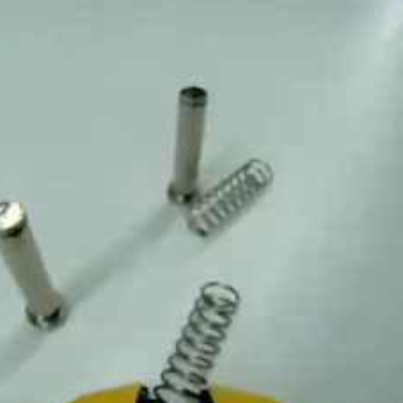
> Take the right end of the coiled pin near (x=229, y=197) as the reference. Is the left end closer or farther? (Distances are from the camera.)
Closer.
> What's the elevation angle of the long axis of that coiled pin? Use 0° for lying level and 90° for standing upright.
1°.
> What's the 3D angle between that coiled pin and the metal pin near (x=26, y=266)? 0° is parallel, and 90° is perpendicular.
89°.
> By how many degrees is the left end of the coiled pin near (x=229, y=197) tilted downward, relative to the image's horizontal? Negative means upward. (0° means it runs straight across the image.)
39
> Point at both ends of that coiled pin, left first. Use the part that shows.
(x=190, y=228) and (x=268, y=165)
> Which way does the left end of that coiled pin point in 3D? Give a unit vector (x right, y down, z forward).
[-0.65, 0.50, -0.57]
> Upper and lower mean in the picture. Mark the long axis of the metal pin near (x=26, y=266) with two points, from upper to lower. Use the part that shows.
(x=1, y=203) and (x=53, y=327)
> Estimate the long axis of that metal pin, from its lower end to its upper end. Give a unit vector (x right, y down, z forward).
[0.12, -0.69, -0.71]
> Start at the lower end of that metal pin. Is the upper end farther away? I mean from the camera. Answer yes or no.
No.
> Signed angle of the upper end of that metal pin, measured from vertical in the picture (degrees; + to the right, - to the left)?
-23
